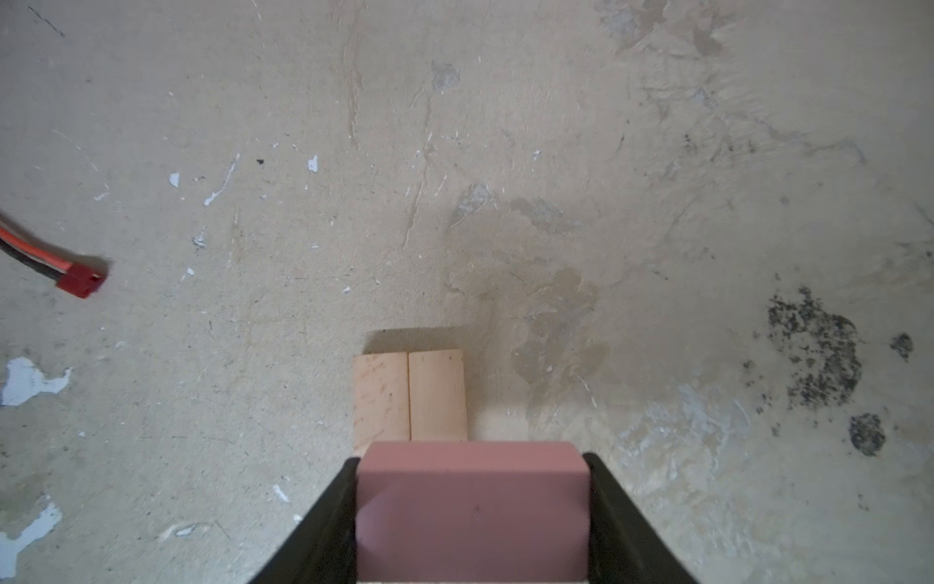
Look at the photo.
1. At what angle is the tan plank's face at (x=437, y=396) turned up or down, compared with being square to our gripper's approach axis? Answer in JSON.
{"direction": "up", "degrees": 37}
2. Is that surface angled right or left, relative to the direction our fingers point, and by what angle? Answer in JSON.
{"direction": "right", "degrees": 2}
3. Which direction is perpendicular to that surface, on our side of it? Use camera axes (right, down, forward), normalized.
x=0.04, y=-0.16, z=-0.99
